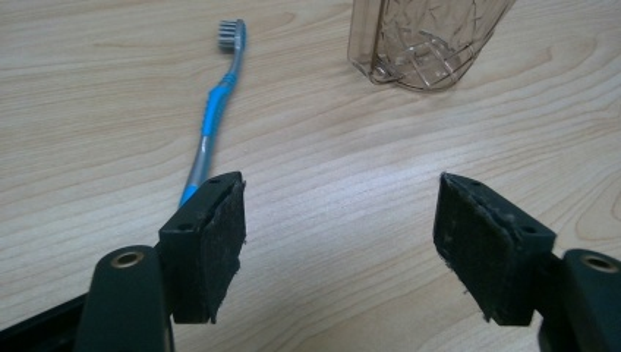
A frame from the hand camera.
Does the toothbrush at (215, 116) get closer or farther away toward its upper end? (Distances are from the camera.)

farther away

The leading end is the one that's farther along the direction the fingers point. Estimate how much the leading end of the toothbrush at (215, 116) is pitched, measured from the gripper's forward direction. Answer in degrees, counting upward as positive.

40

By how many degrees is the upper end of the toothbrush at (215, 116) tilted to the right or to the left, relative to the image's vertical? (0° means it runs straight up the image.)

17° right

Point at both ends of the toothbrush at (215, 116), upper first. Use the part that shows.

(243, 20) and (187, 207)

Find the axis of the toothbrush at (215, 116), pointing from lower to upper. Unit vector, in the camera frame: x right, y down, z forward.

(0.06, -0.85, 0.53)

